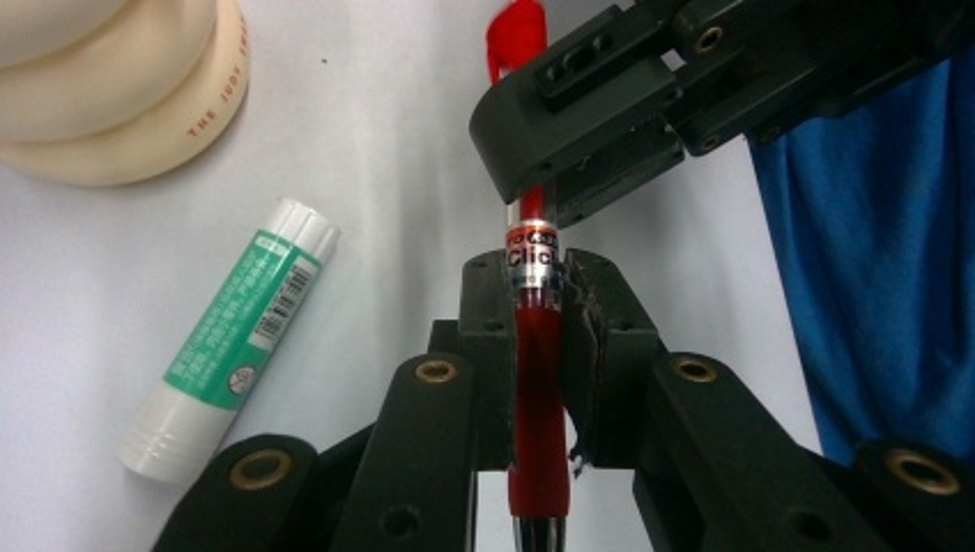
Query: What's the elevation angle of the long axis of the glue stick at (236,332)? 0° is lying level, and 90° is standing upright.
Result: 0°.
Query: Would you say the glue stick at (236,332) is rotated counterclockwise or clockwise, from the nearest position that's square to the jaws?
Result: CW.
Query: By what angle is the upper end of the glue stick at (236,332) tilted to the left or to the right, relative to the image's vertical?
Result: Right by 31°.
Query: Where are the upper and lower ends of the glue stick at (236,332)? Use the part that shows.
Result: (309,209) and (150,477)
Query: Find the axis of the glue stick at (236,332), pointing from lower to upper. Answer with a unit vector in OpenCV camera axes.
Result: x=0.42, y=-0.87, z=0.25
